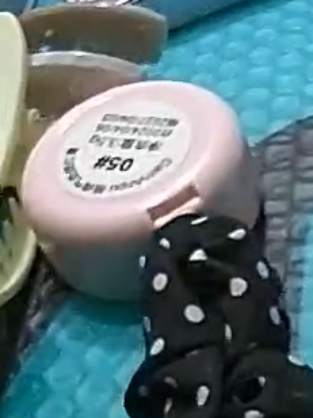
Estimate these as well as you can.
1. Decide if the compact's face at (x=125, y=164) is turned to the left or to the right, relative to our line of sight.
to the left
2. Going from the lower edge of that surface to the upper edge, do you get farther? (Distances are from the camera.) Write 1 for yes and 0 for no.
1
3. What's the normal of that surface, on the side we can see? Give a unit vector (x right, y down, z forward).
x=-0.29, y=-0.68, z=-0.68
